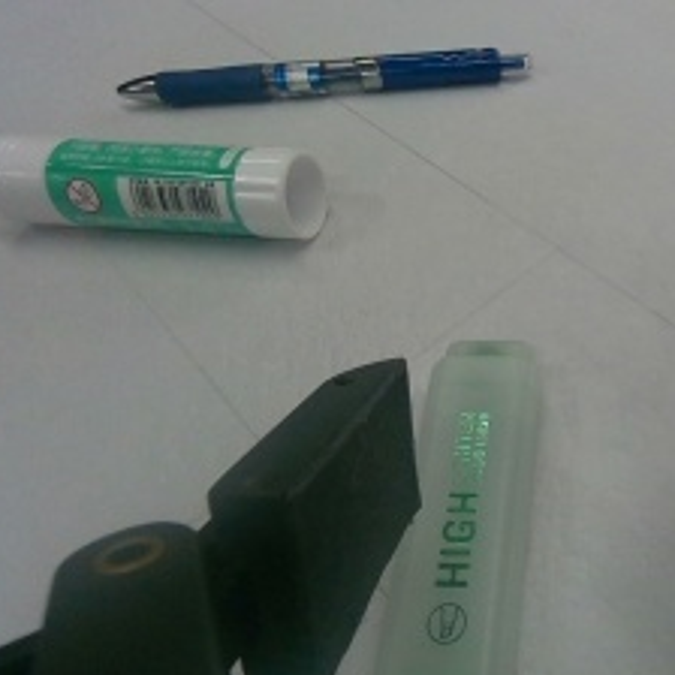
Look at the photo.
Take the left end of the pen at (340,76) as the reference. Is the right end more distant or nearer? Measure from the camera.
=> Nearer
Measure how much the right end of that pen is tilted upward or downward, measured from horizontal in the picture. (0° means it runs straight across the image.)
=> Upward by 4°
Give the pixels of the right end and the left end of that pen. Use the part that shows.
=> (529,61) and (119,93)
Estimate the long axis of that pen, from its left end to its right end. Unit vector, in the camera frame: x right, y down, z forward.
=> x=0.93, y=-0.08, z=-0.35
